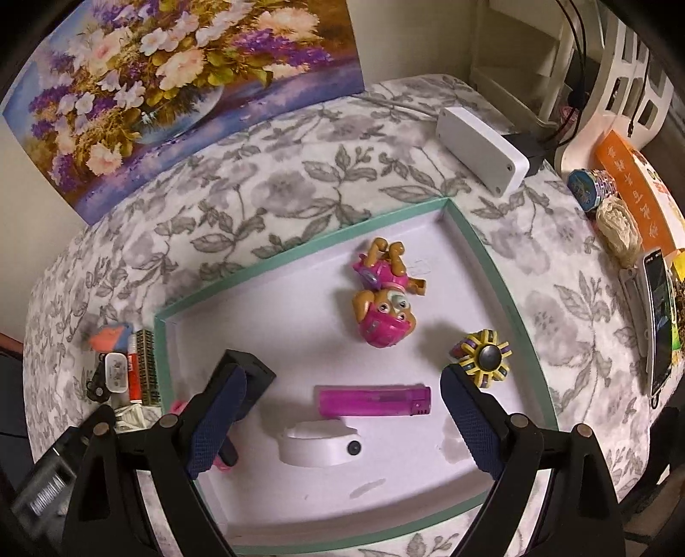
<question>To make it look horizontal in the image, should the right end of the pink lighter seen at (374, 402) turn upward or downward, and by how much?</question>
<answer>turn it down by 2°</answer>
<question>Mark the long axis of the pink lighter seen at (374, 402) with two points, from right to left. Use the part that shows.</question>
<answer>(430, 399) and (318, 402)</answer>
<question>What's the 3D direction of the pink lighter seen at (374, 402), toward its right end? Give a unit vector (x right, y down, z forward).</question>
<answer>[0.98, -0.08, -0.16]</answer>
